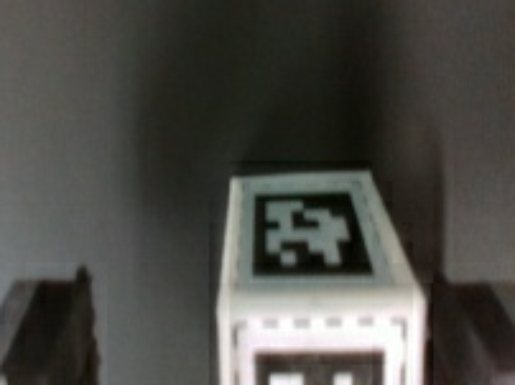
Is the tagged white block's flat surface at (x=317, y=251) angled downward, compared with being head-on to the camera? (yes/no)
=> no
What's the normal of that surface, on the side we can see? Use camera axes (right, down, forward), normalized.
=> x=-0.04, y=-0.93, z=-0.38
